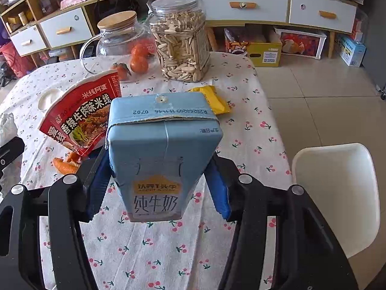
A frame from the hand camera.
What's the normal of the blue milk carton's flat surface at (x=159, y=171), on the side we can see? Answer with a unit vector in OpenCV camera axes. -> (0.20, 0.72, -0.67)
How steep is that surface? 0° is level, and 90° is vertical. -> 80 degrees
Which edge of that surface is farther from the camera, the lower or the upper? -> lower
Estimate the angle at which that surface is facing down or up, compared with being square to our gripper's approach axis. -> 17 degrees down
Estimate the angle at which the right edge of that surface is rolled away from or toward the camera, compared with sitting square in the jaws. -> 3 degrees away
